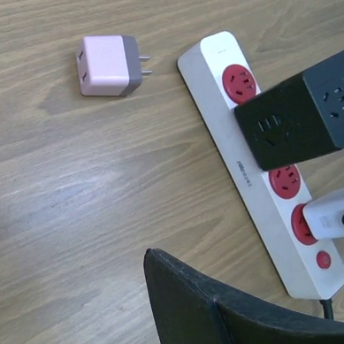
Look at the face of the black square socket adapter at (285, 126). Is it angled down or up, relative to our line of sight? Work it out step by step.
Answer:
Normal (right, down, forward): (-0.70, 0.37, -0.61)
Result: down
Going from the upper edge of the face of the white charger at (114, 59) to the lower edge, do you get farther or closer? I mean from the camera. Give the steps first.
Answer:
Normal (right, down, forward): (0.50, -0.23, -0.84)
Result: closer
